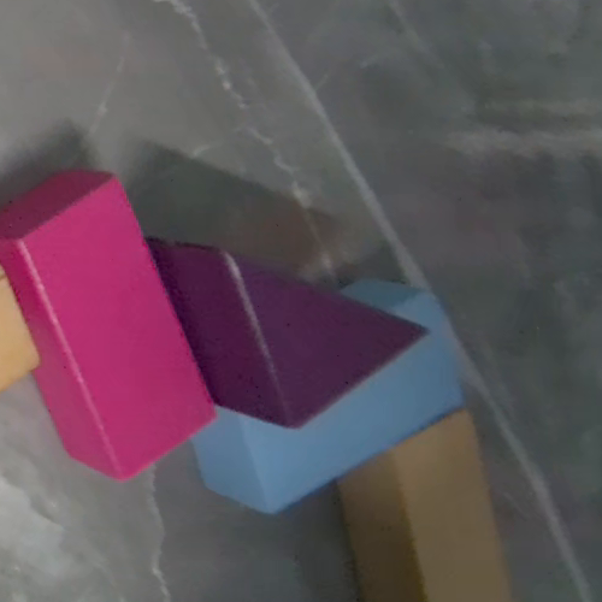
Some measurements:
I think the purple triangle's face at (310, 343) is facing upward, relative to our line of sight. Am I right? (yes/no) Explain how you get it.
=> Normal (right, down, forward): (0.80, 0.16, -0.57)
Result: no
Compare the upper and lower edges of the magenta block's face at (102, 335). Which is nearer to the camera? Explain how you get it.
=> Normal (right, down, forward): (0.79, 0.17, -0.59)
Result: the upper edge
